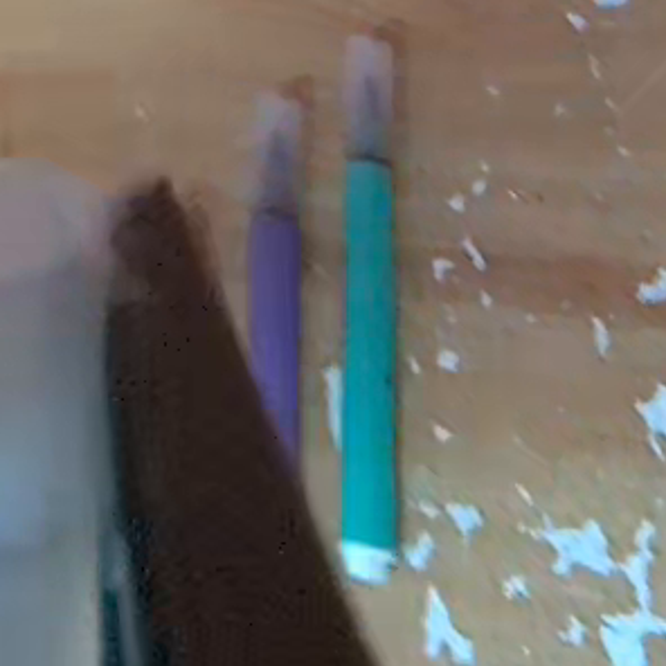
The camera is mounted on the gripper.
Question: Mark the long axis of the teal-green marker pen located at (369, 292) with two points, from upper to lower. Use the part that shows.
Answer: (369, 37) and (369, 583)

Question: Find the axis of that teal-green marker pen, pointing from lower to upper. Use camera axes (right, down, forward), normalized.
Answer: [0.07, -0.98, 0.19]

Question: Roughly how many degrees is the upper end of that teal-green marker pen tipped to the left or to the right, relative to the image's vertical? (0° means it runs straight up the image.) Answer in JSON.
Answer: {"direction": "none", "degrees": 0}

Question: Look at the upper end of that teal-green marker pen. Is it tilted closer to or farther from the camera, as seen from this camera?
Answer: Farther

